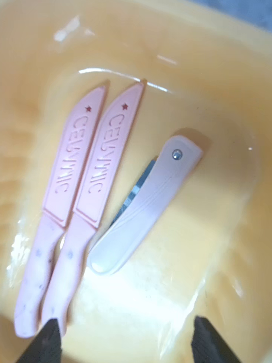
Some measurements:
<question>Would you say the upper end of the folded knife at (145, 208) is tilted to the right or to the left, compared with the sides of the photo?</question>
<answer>right</answer>
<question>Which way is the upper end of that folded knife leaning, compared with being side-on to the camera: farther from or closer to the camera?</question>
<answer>closer</answer>
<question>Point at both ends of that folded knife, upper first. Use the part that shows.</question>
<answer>(192, 141) and (97, 275)</answer>
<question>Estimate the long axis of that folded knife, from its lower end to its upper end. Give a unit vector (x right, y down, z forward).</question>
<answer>[0.58, -0.80, -0.17]</answer>
